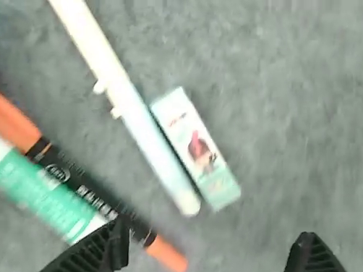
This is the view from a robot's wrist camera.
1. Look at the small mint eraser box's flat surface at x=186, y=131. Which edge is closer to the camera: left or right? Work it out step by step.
Normal (right, down, forward): x=0.19, y=0.12, z=-0.97
Result: Left.
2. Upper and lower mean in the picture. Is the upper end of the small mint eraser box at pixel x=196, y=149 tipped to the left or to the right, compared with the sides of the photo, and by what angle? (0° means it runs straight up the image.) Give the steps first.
Ends: upper x=165, y=94; lower x=228, y=204
Result: 30° left.
